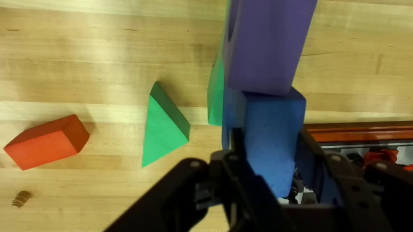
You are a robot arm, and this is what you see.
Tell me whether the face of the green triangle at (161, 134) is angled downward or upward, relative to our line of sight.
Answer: downward
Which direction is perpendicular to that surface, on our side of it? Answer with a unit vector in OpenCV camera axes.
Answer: (0.01, 0.48, -0.88)
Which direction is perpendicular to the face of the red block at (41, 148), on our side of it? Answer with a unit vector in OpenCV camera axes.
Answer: (0.01, 0.48, -0.88)
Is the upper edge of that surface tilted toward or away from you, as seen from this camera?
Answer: toward me
